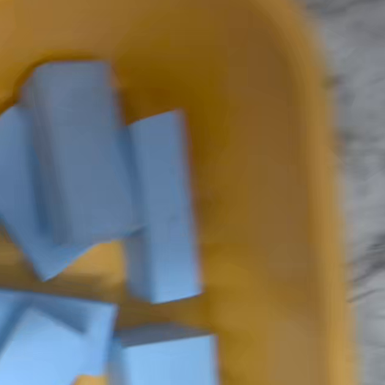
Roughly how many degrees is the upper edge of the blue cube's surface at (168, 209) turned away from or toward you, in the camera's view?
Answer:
4 degrees away
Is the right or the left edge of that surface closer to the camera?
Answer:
Left
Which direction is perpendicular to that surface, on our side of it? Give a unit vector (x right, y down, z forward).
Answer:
x=0.44, y=-0.09, z=-0.89
